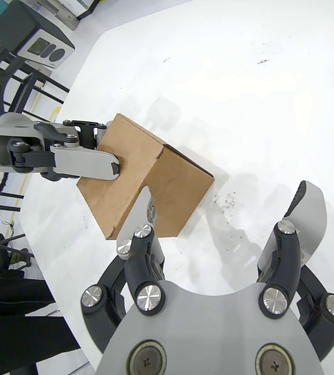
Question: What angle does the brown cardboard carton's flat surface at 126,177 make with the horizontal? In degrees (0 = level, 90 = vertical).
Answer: 1 deg

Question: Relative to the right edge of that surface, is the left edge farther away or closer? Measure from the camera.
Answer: farther away

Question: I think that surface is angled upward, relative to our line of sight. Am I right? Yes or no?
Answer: yes

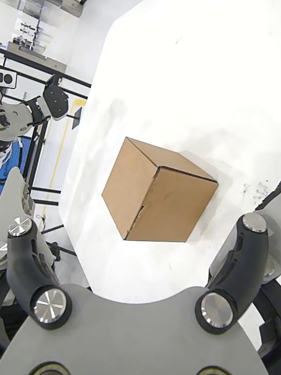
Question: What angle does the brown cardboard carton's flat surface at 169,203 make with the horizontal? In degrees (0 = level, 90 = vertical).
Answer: 89 deg

